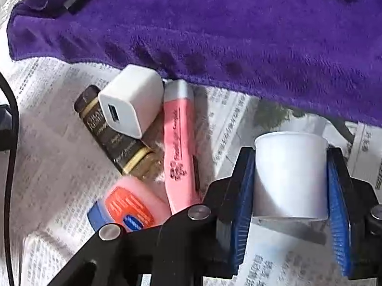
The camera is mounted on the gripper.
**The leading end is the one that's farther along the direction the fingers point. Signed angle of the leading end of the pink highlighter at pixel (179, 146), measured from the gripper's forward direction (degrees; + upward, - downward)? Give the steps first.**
Ends: upper (178, 80); lower (184, 213)
Axis, lower to upper (right, down, forward): x=-0.04, y=-0.92, z=0.39
Fingers: x=0.31, y=-0.45, z=0.84
Result: 42

